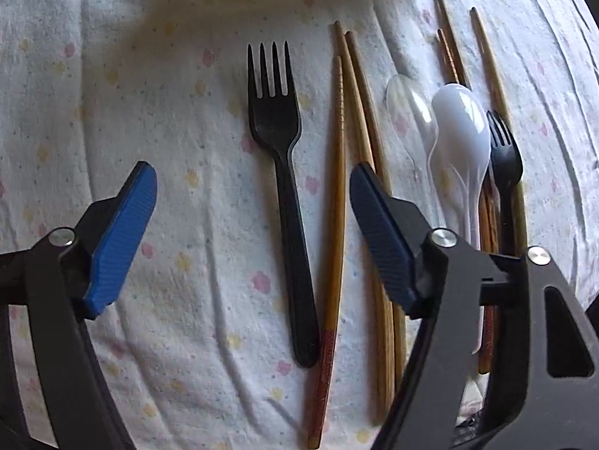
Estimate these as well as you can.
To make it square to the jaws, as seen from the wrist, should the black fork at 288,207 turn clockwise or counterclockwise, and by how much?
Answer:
Turn it 8° CW
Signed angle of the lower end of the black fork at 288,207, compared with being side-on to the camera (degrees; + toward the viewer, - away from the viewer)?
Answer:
-1
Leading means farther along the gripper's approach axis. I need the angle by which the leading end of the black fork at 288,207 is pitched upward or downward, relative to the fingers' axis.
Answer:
54° up
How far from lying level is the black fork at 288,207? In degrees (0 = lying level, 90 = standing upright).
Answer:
1°
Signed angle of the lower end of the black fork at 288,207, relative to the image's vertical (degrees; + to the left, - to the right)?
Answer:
-8
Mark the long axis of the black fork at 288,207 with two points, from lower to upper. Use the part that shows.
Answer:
308,368 and 265,42
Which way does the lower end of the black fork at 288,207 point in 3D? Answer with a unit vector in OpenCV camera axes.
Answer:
(0.14, 0.99, 0.07)
